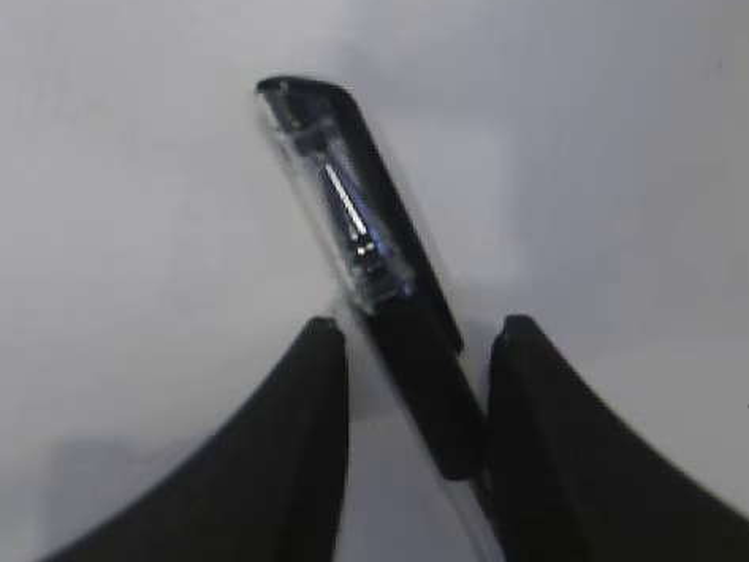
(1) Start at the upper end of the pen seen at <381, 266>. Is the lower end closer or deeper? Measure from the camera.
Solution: Deeper.
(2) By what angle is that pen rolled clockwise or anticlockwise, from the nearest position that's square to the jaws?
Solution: 26 deg anticlockwise.
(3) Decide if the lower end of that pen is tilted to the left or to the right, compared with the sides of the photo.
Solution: To the right.
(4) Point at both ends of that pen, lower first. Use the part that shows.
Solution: <478, 475> and <288, 69>
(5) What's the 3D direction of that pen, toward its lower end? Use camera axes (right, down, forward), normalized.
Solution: x=0.42, y=0.89, z=0.19
